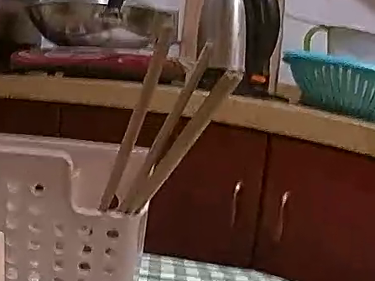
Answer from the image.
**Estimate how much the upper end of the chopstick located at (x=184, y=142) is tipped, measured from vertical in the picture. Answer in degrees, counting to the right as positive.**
36

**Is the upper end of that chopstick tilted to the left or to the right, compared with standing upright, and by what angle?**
29 degrees to the right.

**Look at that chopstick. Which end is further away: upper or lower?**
The lower end.

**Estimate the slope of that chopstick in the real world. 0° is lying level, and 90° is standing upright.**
53 degrees.

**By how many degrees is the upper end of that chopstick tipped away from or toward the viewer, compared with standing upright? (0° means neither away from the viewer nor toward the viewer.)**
27 degrees toward the viewer.

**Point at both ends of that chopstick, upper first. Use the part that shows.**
(x=237, y=68) and (x=129, y=216)

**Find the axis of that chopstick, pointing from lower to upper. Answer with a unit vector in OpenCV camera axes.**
(0.52, -0.70, -0.49)

